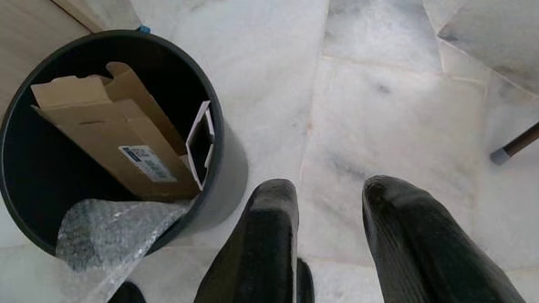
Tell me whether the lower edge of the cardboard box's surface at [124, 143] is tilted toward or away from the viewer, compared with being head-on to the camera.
Away
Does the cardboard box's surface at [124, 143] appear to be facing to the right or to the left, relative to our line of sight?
Left
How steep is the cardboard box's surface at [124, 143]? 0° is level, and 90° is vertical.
60 deg
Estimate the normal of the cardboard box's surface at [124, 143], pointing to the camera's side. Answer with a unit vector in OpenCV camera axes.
(-0.09, 0.76, -0.64)
